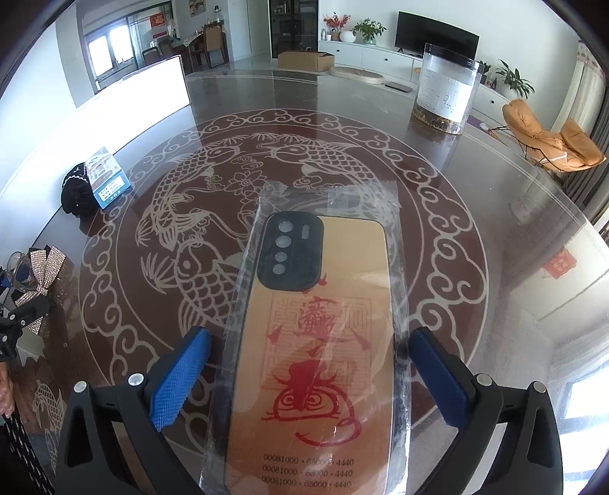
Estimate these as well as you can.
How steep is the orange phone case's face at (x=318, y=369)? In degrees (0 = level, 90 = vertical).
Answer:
2°
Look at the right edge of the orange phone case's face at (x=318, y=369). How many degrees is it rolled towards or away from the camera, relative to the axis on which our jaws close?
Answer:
away from the camera by 1°
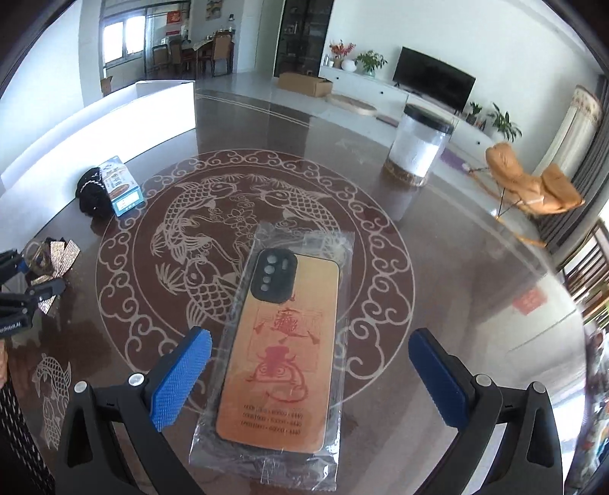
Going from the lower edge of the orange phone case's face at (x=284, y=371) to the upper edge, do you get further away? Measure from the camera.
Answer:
yes
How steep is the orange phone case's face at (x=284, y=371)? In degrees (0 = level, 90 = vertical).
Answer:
1°
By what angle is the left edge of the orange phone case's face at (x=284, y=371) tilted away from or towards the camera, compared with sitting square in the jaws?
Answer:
towards the camera by 7°
